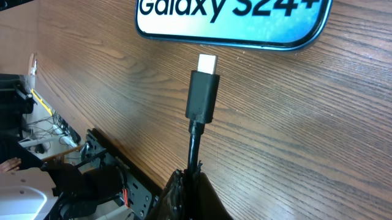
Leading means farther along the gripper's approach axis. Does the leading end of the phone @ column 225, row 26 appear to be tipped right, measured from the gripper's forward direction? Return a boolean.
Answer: False
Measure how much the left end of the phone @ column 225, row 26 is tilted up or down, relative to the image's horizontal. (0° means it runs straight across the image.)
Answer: 2° up.
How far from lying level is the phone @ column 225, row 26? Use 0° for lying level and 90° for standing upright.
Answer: 3°.
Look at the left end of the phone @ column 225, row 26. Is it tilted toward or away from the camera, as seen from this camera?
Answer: Away from the camera.
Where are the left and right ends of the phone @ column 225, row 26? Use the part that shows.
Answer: column 135, row 23 and column 324, row 29
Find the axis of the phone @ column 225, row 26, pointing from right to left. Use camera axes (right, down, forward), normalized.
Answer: x=-0.85, y=-0.23, z=0.48
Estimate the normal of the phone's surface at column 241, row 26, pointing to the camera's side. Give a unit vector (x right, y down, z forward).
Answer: x=-0.51, y=0.10, z=-0.85
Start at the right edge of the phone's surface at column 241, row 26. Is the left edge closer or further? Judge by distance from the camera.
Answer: Further.
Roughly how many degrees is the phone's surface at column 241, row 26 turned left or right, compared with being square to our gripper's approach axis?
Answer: 32° left.
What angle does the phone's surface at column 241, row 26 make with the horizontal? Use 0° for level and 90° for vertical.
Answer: 3°.
